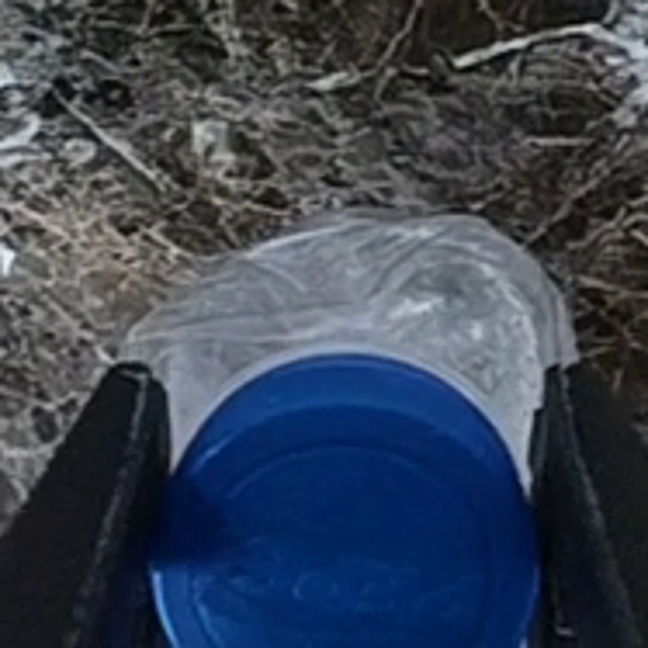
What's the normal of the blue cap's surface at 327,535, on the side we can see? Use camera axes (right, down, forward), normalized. x=-0.05, y=0.04, z=-1.00
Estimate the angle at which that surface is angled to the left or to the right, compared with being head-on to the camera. Left by 3°
